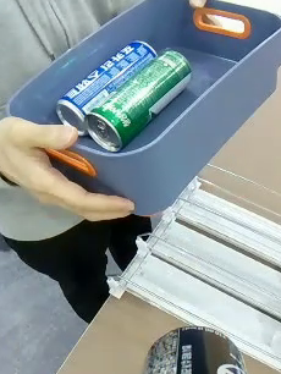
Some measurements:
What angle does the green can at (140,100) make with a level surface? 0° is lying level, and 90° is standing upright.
1°
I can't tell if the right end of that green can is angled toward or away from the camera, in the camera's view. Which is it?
Away from the camera
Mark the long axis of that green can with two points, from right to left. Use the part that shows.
(187,60) and (96,141)
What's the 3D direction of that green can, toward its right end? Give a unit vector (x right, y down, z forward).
(0.64, -0.69, 0.35)
